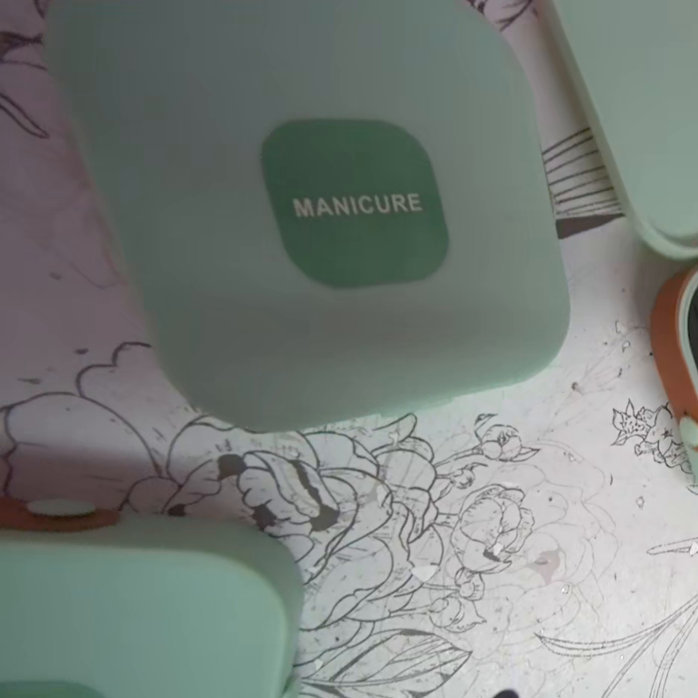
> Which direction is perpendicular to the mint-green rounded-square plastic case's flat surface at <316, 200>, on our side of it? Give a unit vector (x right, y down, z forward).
[-0.08, -0.01, -1.00]
